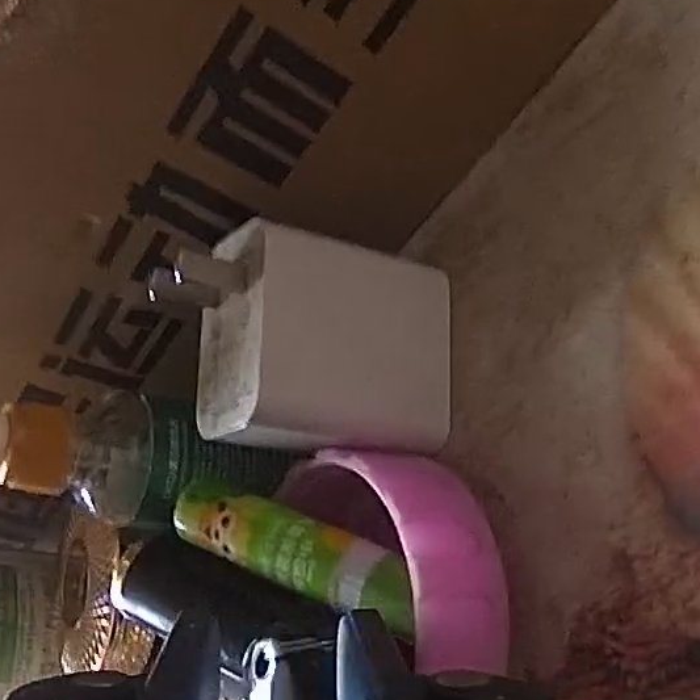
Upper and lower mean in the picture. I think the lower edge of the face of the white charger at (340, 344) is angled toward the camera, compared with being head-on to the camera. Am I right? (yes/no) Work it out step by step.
Normal (right, down, forward): x=0.55, y=-0.16, z=-0.82
Result: Yes

